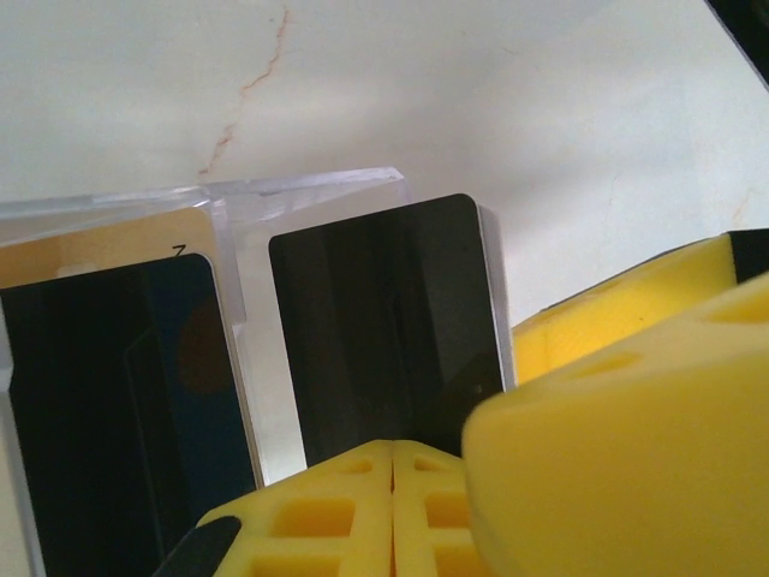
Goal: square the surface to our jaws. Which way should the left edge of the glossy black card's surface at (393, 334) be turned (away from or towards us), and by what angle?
turn it towards us by 27 degrees
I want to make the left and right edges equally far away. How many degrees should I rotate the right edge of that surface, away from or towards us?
turn it away from us by 27 degrees
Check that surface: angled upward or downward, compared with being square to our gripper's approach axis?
up
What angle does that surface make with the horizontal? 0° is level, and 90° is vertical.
59 degrees
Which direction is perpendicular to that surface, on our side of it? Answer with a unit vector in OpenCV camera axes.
[-0.47, 0.06, -0.88]
